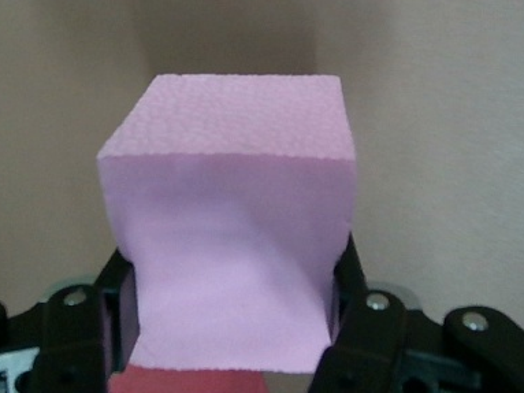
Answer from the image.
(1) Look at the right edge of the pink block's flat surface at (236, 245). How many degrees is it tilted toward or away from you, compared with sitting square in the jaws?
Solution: Toward by 2°
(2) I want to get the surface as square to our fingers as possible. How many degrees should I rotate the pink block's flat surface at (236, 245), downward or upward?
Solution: Turn it up by 12°
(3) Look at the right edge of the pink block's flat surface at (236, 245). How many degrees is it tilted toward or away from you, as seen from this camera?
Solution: Toward by 6°
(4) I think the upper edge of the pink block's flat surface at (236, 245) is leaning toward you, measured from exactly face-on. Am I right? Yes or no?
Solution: Yes
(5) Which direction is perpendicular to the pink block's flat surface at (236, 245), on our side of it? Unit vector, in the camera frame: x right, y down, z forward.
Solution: (-0.04, 0.51, -0.86)
